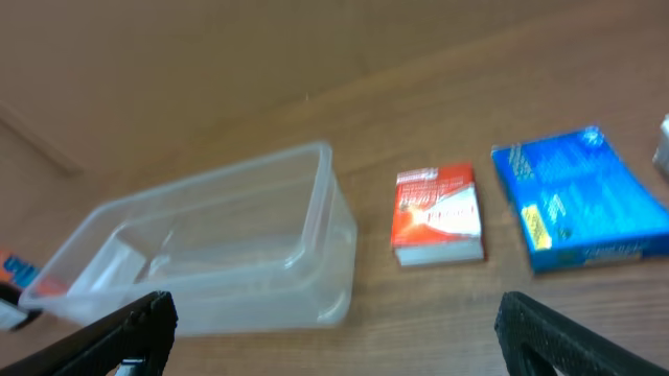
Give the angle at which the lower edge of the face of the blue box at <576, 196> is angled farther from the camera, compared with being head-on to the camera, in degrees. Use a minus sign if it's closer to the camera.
-44
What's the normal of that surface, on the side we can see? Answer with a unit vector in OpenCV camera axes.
x=-0.38, y=-0.71, z=-0.59
